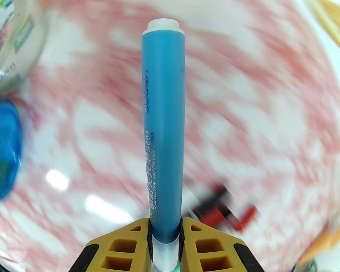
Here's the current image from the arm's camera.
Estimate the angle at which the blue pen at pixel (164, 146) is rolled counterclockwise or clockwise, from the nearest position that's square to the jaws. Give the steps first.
Ends: upper (164, 18); lower (164, 271)
Axis, lower to upper (right, down, forward): [0.01, -0.96, -0.28]
Fingers: [-0.07, -0.45, 0.89]
Result: CCW by 1 deg
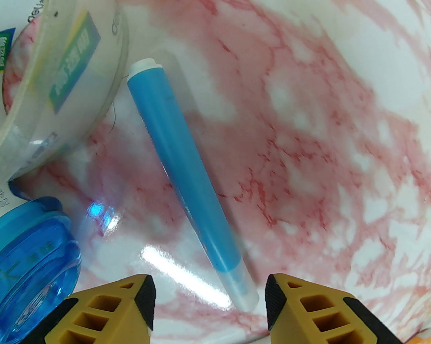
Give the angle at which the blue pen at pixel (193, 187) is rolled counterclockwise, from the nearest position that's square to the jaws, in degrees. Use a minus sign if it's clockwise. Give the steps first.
Ends: upper (140, 60); lower (251, 311)
Axis, lower to upper (right, down, forward): [-0.36, -0.90, -0.25]
Fingers: [-0.07, -0.45, 0.89]
Result: 23
